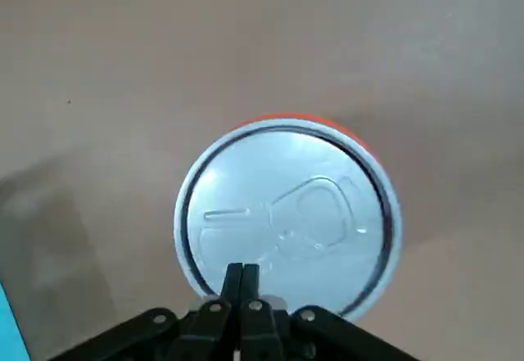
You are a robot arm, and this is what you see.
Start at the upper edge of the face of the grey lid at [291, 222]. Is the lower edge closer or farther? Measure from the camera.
farther
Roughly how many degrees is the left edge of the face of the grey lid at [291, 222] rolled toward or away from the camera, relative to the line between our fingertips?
away by 7°
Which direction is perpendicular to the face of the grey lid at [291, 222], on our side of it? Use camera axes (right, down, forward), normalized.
x=-0.13, y=0.12, z=-0.98
